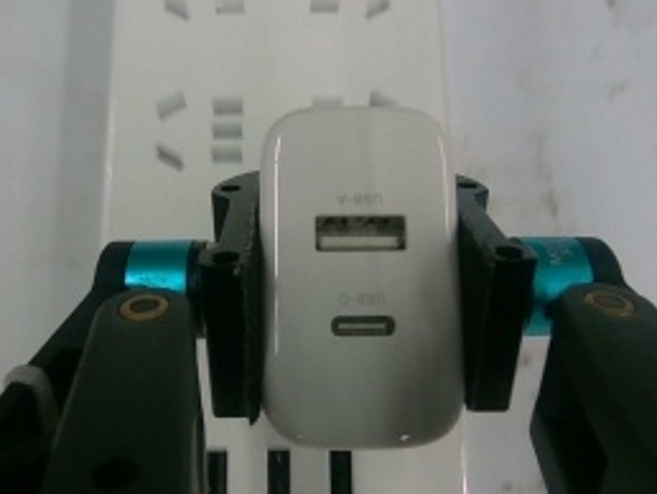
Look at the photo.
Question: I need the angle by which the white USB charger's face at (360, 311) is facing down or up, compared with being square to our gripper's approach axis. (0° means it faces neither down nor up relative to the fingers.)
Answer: up by 23 deg

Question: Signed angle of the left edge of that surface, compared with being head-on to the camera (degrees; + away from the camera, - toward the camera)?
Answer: -6

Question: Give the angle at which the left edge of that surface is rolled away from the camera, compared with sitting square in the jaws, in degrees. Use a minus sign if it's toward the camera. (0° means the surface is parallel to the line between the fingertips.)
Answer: 1

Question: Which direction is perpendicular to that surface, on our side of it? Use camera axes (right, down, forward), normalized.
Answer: x=0.04, y=-0.10, z=-0.99

